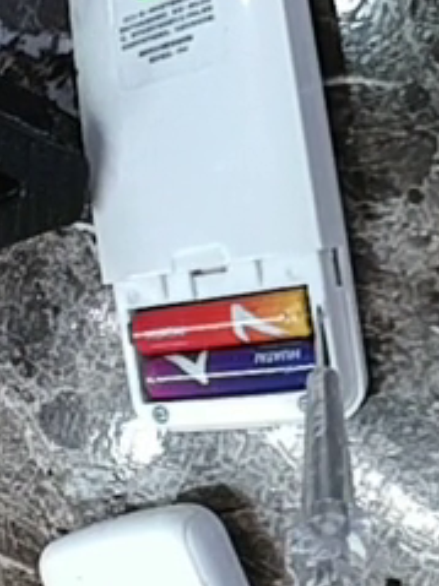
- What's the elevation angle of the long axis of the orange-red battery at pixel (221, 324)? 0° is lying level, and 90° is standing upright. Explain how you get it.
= Ends: left (132, 335); right (310, 312)
Axis, right to left (right, down, forward): x=-0.87, y=0.13, z=0.47
Up: x=-0.49, y=0.08, z=-0.87
Result: 2°
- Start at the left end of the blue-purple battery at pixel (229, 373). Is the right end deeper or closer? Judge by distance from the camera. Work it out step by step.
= Ends: right (315, 363); left (144, 382)
Axis, left to right (right, down, forward): x=0.88, y=-0.14, z=-0.46
Result: closer
